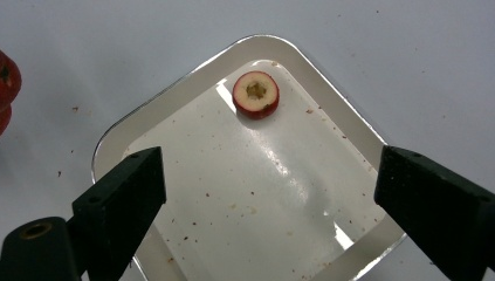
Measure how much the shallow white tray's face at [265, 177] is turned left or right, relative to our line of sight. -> 0 degrees.
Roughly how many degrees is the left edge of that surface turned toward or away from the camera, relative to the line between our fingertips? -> Away by 4 degrees.
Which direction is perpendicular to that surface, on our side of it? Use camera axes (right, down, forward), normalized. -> [-0.06, -0.25, -0.97]
